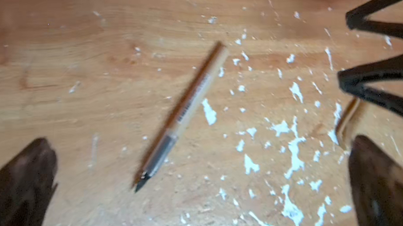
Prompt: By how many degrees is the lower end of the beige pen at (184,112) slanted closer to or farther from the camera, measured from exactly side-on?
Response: Closer to the camera by 13 degrees.

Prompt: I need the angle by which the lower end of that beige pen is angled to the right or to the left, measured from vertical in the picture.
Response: To the left by 31 degrees.

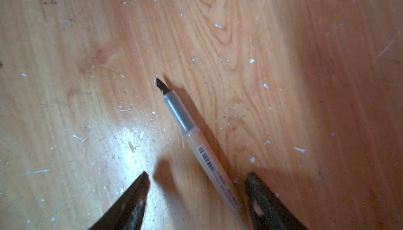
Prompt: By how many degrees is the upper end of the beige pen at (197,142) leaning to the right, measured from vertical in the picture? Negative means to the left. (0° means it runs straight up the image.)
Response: -31

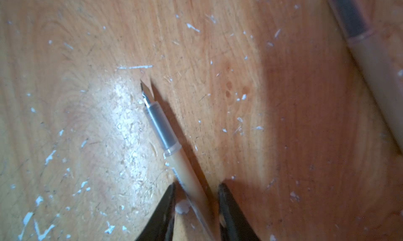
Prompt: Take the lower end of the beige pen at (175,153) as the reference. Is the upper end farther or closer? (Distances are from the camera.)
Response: Closer.

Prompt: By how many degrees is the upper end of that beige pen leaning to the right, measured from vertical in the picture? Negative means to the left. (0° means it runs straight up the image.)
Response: -27

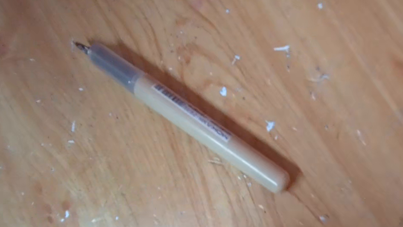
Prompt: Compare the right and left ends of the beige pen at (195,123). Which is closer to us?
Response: The right end.

